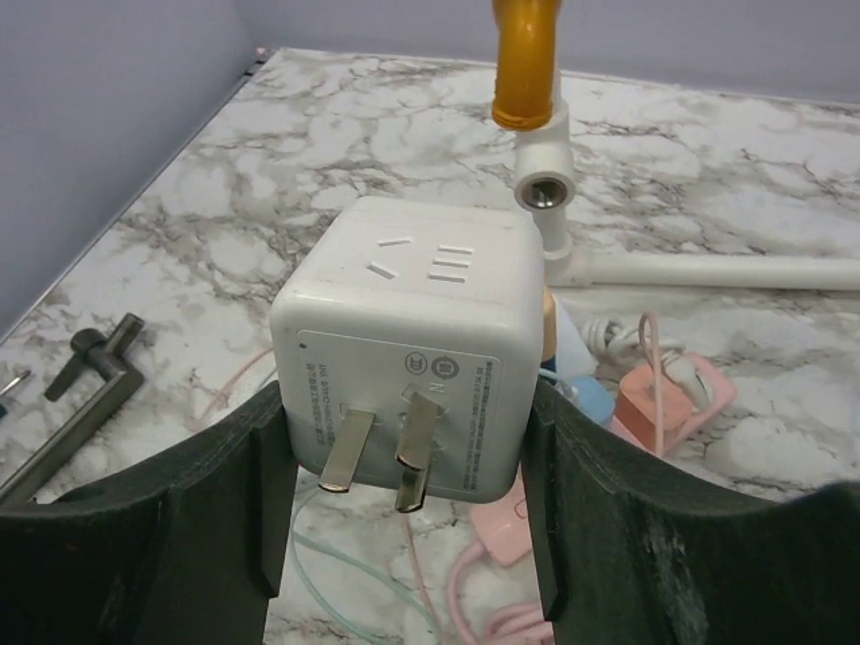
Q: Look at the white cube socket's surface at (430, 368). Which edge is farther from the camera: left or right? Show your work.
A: Normal (right, down, forward): x=-0.16, y=0.51, z=-0.85
Result: Left
